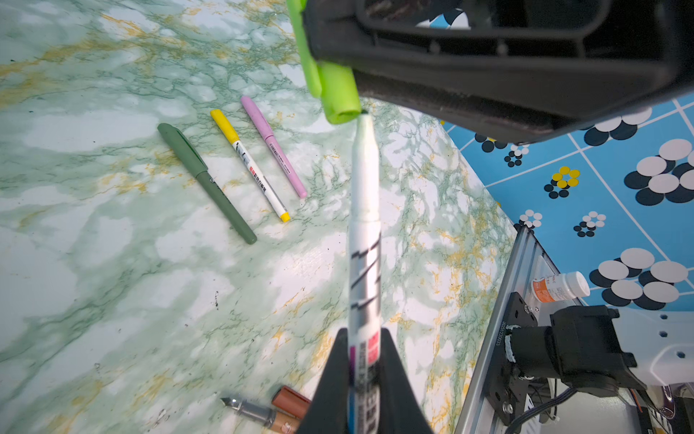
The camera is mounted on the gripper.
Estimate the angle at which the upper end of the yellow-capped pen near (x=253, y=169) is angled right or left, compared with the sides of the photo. left by 34 degrees
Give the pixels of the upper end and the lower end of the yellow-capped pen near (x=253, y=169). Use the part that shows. (x=214, y=109) and (x=288, y=220)
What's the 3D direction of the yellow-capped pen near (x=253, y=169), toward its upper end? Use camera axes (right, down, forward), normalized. x=-0.59, y=-0.81, z=0.01
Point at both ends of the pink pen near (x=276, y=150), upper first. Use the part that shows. (x=244, y=95) and (x=305, y=197)
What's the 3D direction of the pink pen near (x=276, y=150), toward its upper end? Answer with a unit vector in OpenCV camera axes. x=-0.55, y=-0.84, z=0.03
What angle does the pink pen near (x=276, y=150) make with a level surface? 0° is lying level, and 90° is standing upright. 1 degree
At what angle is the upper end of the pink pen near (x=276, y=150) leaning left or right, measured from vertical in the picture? left by 31 degrees
